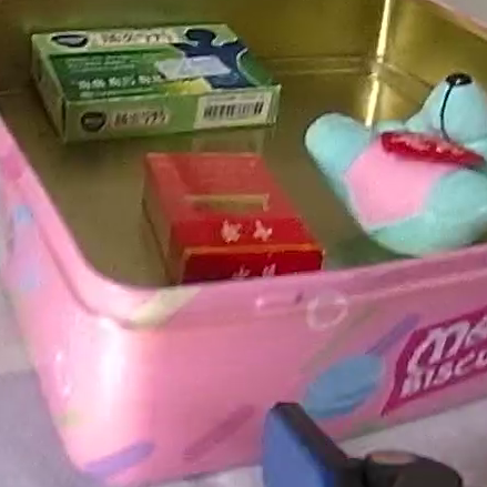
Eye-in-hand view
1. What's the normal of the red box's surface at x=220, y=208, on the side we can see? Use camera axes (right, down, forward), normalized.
x=0.13, y=-0.84, z=-0.53
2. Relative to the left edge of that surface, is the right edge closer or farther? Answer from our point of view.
farther
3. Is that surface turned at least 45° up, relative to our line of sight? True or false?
true
